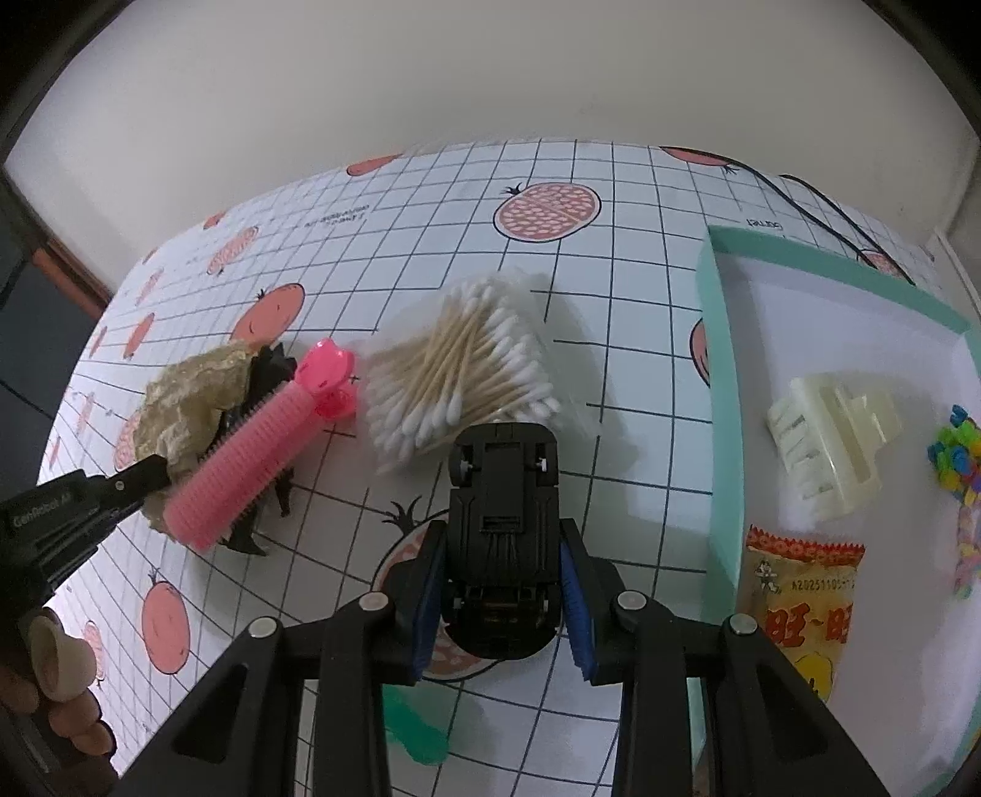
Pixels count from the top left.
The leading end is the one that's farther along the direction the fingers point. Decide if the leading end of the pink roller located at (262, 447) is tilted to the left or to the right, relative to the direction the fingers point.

right

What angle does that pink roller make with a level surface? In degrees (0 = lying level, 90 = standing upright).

14°

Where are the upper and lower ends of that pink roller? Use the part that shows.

(358, 360) and (177, 542)

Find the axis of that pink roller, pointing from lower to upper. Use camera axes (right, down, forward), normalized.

[0.62, -0.63, 0.46]

